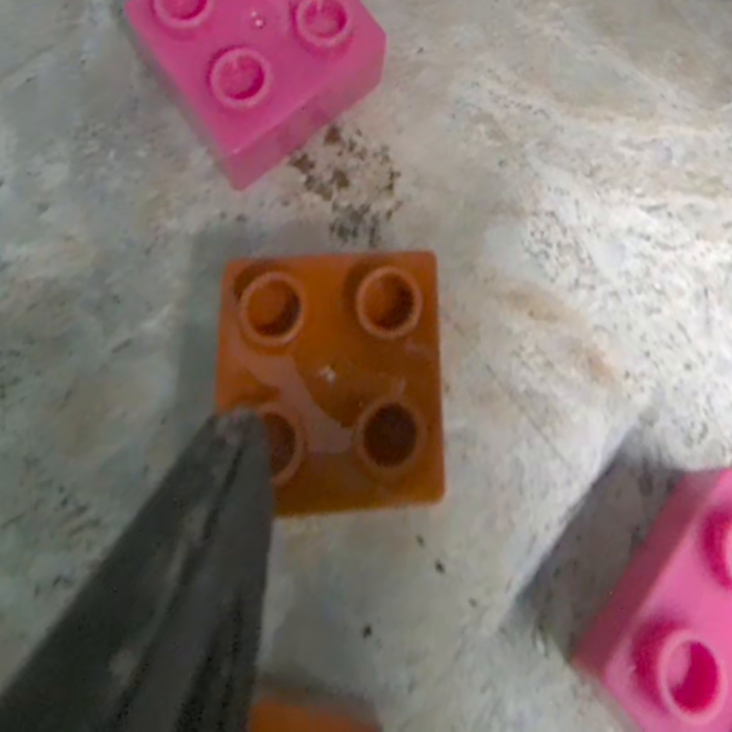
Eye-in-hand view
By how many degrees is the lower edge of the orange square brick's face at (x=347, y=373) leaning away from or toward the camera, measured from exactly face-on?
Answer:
toward by 5°
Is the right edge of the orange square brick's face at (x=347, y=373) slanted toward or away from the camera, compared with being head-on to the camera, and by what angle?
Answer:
away by 2°
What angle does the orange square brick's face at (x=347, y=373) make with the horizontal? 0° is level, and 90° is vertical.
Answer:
1°
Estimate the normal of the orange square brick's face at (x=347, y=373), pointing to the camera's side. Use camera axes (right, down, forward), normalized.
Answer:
x=0.06, y=-0.10, z=-0.99
